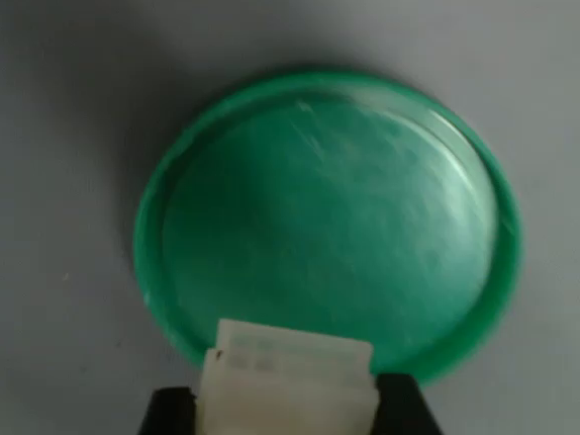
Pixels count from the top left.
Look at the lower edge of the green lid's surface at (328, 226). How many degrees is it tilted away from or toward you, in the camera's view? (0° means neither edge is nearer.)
away by 29°

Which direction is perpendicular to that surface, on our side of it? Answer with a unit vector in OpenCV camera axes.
(-0.02, 0.47, -0.88)

